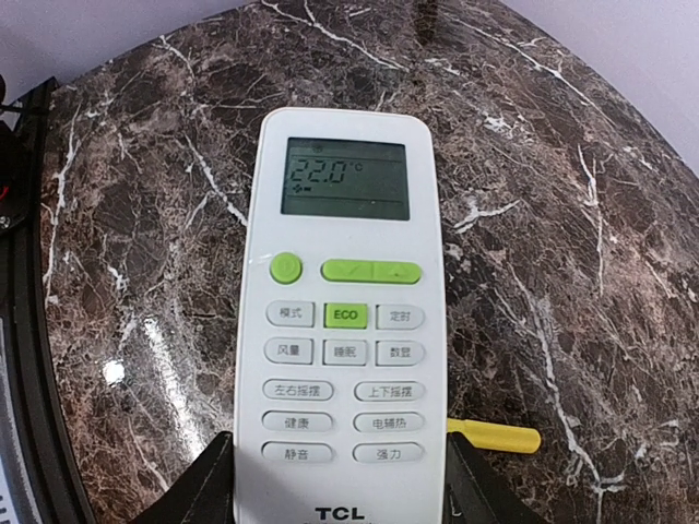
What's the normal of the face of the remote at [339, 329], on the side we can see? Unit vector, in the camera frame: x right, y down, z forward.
(0.10, -0.31, -0.95)

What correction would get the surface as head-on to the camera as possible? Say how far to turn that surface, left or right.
turn it left by 4 deg

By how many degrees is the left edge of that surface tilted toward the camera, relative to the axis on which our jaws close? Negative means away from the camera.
5

